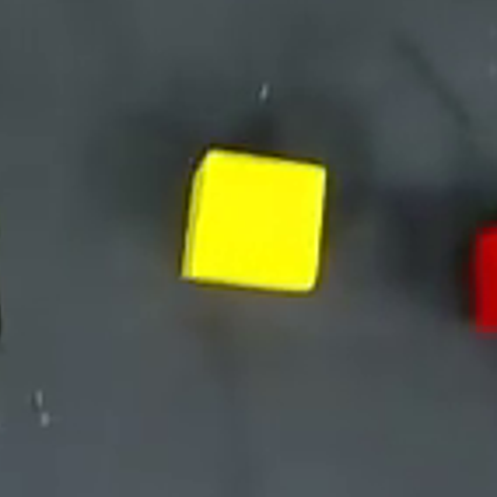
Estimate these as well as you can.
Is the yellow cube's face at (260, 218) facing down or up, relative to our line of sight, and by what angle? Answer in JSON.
{"direction": "up", "degrees": 5}
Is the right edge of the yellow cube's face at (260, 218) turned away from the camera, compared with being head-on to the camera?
Yes
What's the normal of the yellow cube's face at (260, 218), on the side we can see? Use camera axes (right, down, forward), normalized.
[0.17, -0.05, -0.98]
